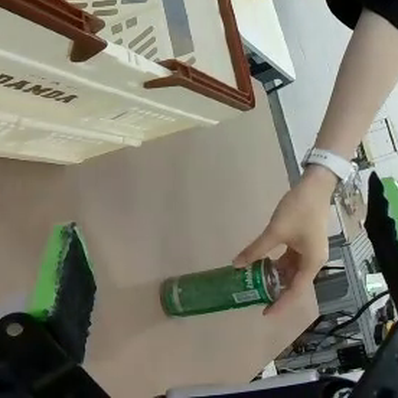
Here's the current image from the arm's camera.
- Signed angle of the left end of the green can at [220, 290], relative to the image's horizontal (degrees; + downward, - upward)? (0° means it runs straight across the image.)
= 11
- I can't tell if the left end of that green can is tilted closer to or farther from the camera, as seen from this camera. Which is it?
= Farther
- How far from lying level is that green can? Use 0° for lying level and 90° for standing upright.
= 81 degrees
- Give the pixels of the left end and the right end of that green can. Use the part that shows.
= [161, 301] and [279, 278]
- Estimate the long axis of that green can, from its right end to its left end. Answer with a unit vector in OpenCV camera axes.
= [-0.81, 0.25, 0.53]
